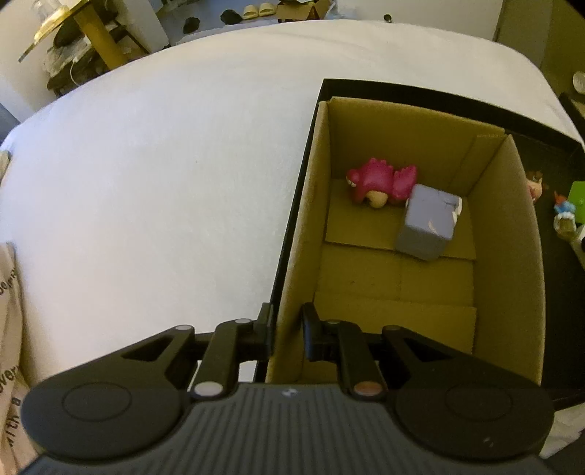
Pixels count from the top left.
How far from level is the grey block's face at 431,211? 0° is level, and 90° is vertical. 4°.
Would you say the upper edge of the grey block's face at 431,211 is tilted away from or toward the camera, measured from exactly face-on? Away from the camera.
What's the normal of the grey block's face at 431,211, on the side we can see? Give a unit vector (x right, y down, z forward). x=-0.13, y=-0.43, z=-0.89
